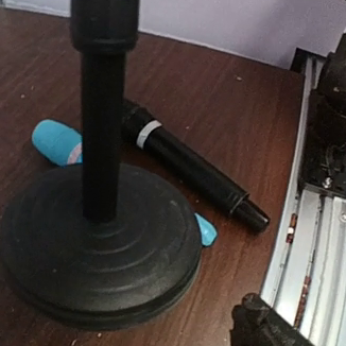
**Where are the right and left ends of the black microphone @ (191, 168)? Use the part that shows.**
(266, 227) and (116, 110)

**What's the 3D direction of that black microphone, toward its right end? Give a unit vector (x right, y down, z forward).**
x=0.74, y=0.59, z=-0.32

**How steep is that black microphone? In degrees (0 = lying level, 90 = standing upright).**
4°

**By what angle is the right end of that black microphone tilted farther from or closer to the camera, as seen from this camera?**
18° closer

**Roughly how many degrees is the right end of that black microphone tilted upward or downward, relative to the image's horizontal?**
38° down

